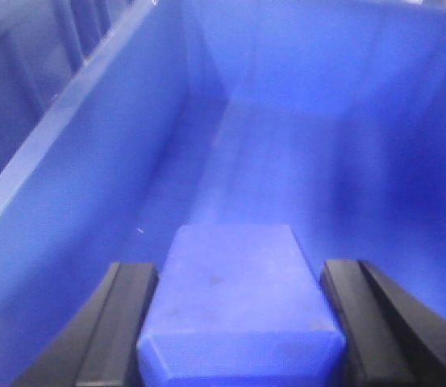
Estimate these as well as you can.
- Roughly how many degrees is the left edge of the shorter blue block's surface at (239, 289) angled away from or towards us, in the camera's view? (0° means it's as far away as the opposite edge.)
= 2° towards us
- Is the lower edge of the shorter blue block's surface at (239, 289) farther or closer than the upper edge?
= closer
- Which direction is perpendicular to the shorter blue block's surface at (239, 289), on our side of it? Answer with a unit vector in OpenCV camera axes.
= [0.00, -0.91, -0.42]
